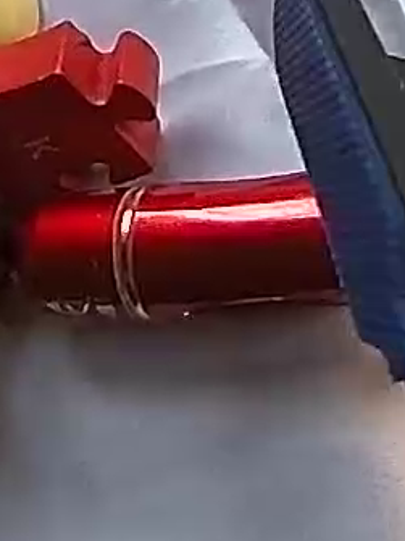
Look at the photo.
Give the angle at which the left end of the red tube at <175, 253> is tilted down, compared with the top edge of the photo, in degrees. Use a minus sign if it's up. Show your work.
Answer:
Ends: left <14, 264>; right <334, 233>
Result: 6
